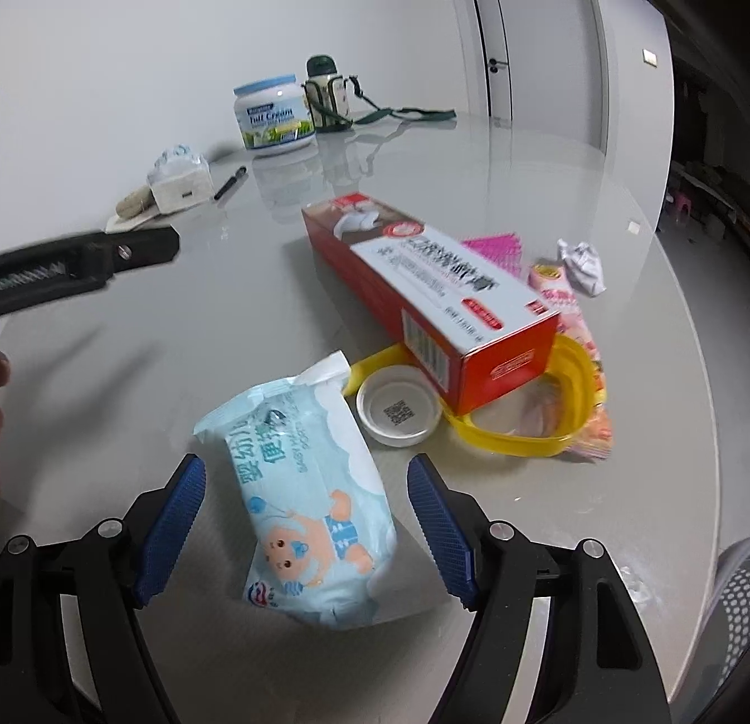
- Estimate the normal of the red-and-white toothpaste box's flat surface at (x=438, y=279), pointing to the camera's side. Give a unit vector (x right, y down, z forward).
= x=-0.15, y=-0.70, z=-0.70
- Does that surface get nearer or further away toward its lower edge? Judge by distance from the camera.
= Nearer.
